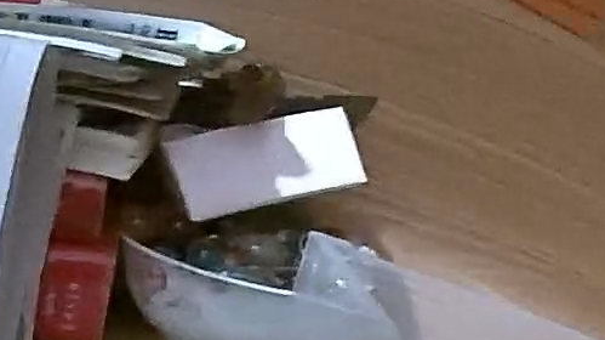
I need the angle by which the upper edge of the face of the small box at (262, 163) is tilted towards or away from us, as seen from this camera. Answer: 5 deg away
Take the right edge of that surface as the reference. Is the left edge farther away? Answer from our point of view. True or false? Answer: False
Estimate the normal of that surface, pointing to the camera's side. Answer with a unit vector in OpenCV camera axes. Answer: (0.26, -0.07, -0.96)
